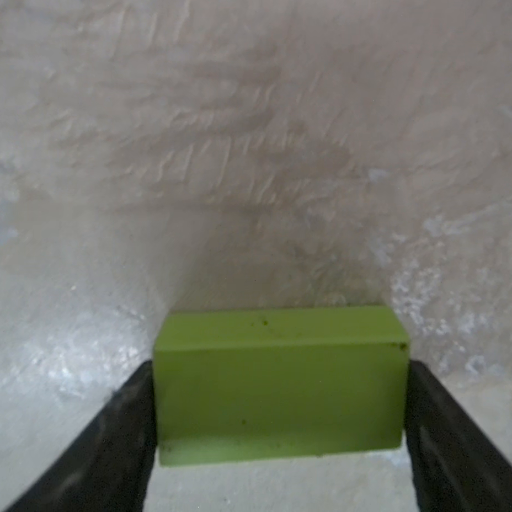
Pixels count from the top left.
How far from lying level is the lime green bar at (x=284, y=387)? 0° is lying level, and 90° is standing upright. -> 1°.
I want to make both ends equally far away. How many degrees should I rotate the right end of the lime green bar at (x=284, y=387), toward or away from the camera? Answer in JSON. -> {"turn": "toward", "degrees": 3}
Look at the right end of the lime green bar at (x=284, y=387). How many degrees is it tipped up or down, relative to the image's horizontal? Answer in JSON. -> {"direction": "up", "degrees": 7}
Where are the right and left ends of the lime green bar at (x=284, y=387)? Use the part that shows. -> (x=415, y=372) and (x=150, y=403)
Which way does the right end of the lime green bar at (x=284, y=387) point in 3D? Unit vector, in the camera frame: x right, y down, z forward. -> [1.00, -0.07, 0.00]
